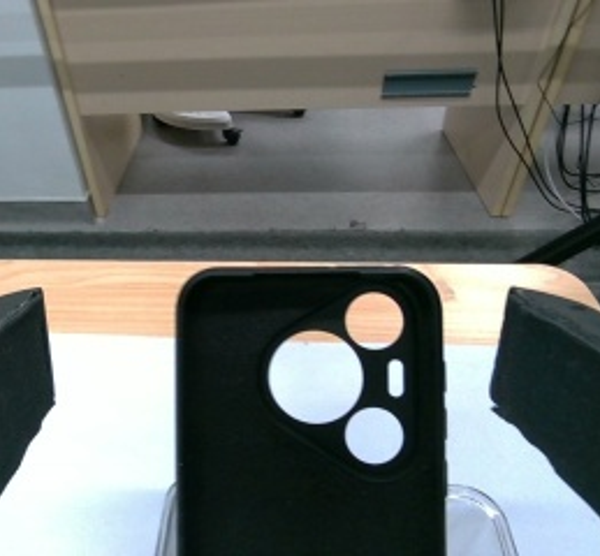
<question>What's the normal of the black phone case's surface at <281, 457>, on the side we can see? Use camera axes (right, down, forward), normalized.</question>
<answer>(0.10, -0.06, -0.99)</answer>
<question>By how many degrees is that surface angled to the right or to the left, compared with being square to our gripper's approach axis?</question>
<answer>to the left by 3 degrees</answer>
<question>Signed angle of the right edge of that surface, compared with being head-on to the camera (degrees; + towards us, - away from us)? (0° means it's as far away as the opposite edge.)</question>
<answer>-3</answer>
